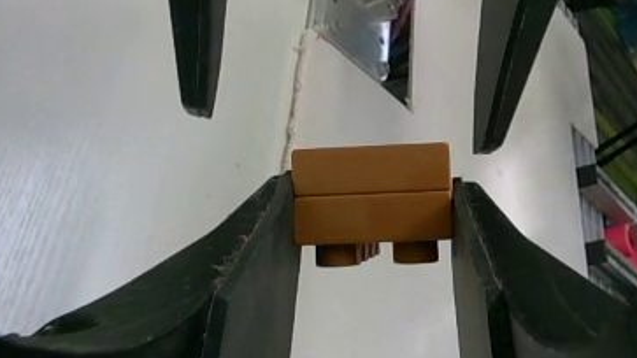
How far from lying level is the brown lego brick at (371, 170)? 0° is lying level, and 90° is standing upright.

55°

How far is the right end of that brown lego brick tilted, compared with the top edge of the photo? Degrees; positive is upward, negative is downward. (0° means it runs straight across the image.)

1

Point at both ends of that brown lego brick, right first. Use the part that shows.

(449, 169) and (292, 171)

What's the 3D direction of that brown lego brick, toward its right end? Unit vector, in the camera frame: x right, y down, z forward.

x=0.99, y=0.00, z=-0.14

